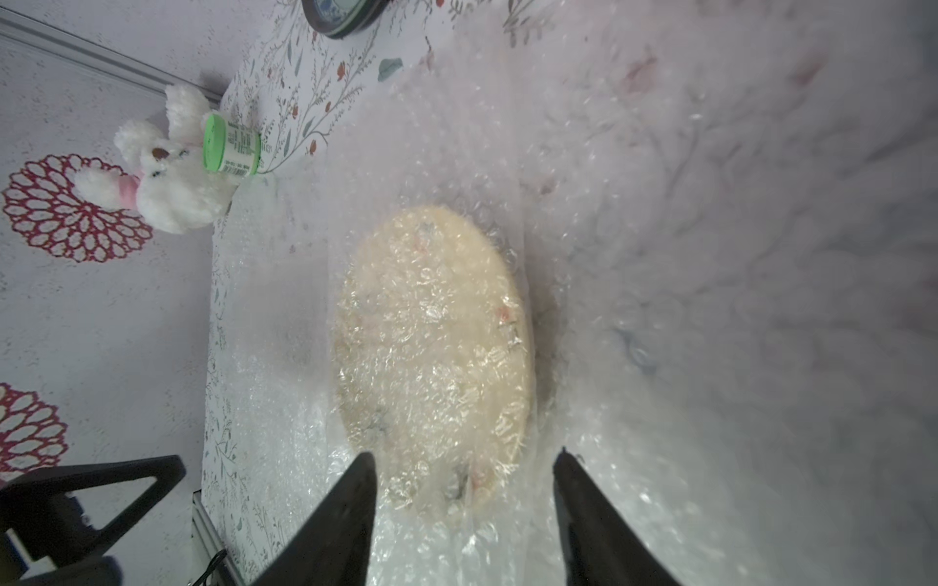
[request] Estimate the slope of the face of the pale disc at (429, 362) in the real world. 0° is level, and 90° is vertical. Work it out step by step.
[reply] Normal (right, down, forward): (-0.61, -0.04, -0.80)
Up: (-0.66, -0.04, -0.75)
Result: 4 degrees
